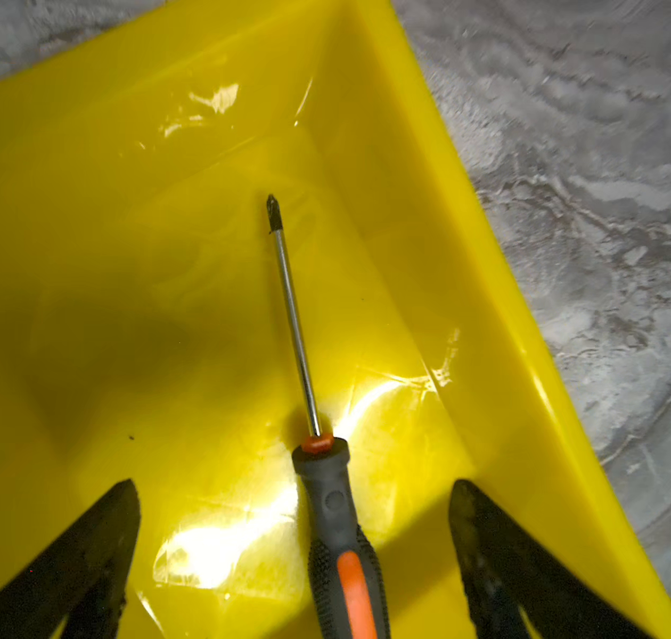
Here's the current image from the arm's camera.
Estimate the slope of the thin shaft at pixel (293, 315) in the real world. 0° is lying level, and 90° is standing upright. 0 degrees
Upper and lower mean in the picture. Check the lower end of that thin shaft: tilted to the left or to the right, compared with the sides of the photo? Right
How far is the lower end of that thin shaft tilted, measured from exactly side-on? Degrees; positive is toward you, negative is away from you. -2
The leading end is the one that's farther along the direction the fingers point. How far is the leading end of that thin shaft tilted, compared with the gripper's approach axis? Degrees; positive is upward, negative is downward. 64
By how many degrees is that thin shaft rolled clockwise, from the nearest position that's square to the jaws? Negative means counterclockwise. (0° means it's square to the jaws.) -13
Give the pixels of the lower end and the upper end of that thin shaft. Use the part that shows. (316, 437) and (270, 195)
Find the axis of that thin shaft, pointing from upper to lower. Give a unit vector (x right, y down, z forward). (0.20, 0.98, 0.06)
